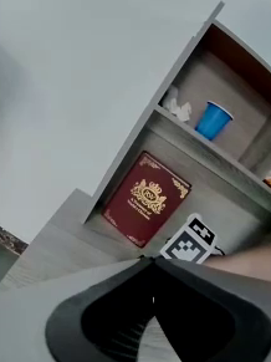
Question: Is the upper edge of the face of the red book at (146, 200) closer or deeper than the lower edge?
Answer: Closer.

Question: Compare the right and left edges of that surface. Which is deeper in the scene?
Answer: The left edge.

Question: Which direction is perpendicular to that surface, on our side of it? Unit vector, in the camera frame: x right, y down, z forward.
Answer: [-0.39, 0.16, -0.91]

